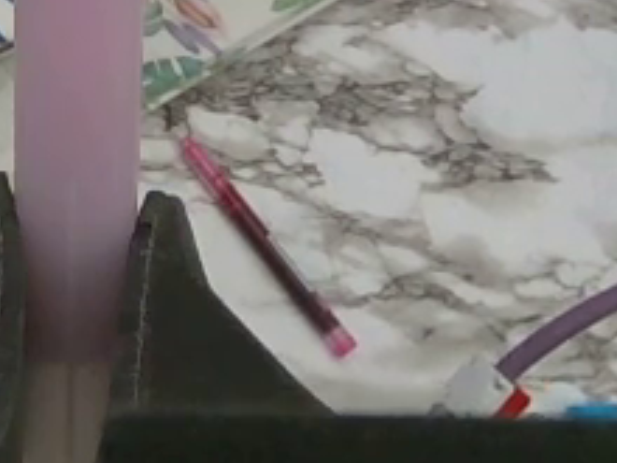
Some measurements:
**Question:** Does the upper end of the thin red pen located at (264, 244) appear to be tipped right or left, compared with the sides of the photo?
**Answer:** left

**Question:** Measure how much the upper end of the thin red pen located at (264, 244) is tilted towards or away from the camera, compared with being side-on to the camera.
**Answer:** 6 degrees away from the camera

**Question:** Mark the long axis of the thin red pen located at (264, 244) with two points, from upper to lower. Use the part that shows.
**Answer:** (185, 139) and (347, 353)

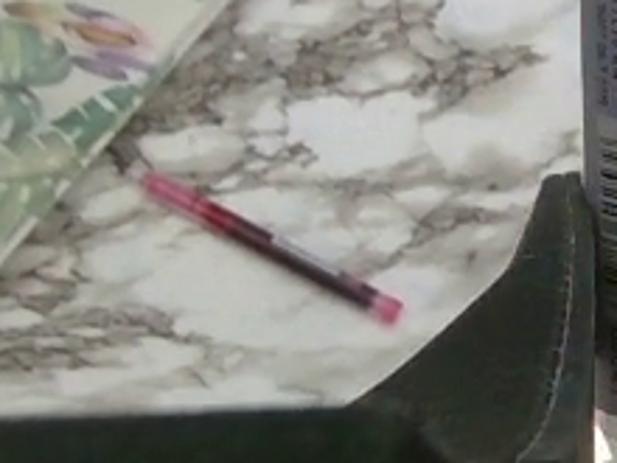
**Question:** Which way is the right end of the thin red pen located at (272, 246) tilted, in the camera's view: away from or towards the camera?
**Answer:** towards the camera

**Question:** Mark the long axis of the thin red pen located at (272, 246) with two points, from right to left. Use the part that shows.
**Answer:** (400, 314) and (135, 175)

